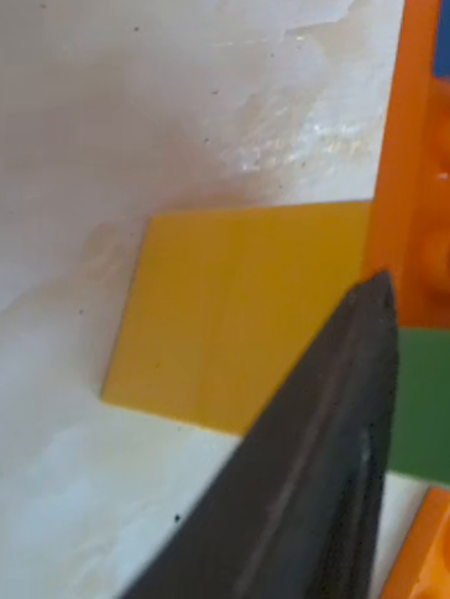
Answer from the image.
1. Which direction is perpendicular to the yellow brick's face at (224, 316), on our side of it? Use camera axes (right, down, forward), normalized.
x=-0.87, y=-0.08, z=-0.48
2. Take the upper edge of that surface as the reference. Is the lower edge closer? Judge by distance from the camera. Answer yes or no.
Yes
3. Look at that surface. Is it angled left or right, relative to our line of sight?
Left
